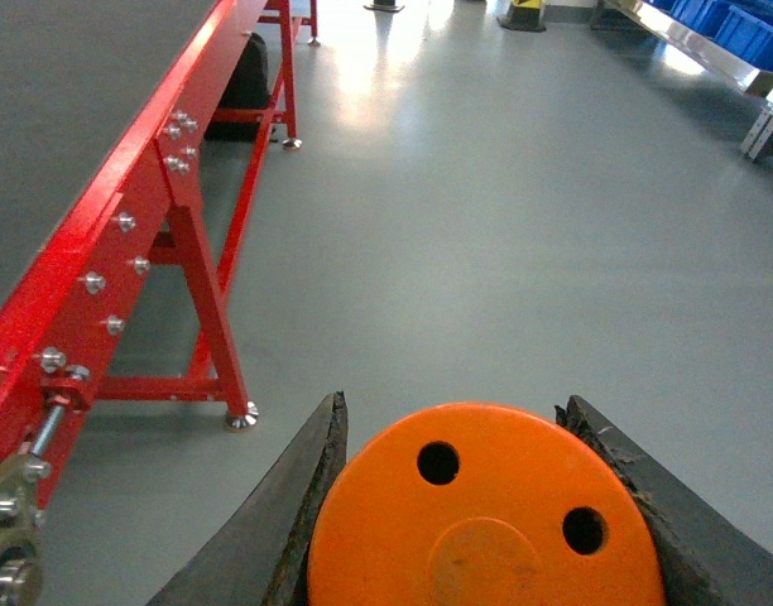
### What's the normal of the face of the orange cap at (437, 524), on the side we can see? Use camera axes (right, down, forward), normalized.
[-0.08, -0.41, -0.91]

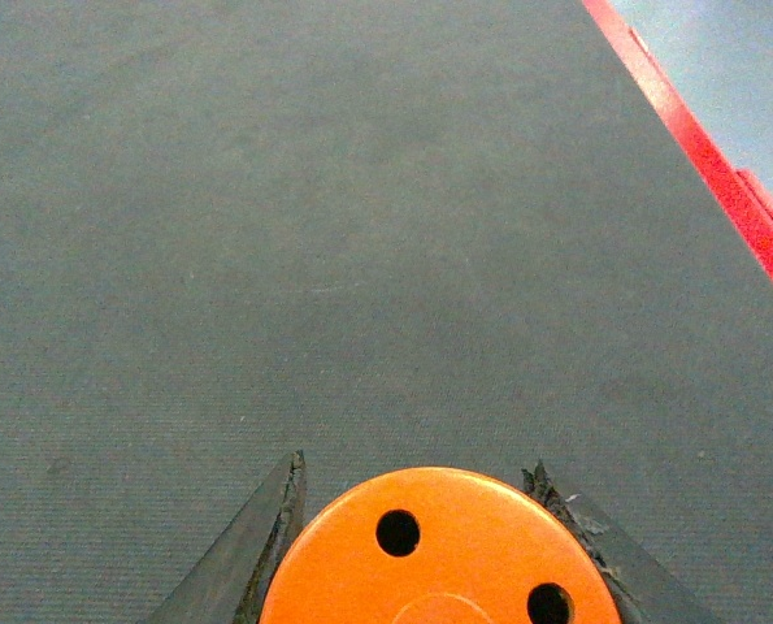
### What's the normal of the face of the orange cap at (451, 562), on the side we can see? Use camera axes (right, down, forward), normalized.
[-0.02, -0.64, -0.77]

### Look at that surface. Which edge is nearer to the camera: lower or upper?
The lower edge.

